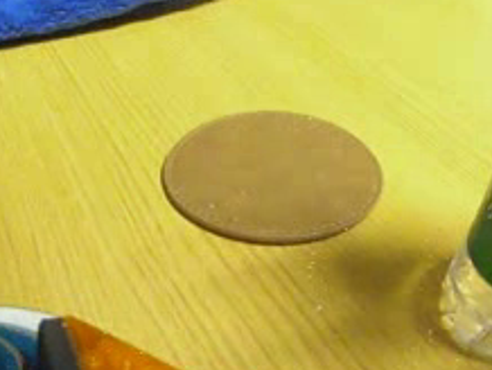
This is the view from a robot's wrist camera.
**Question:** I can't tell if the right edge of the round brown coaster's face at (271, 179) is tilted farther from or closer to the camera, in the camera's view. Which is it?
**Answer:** farther from the camera

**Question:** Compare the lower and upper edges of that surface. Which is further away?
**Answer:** the upper edge

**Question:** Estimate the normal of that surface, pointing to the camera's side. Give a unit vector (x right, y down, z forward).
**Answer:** (0.08, -0.76, -0.64)

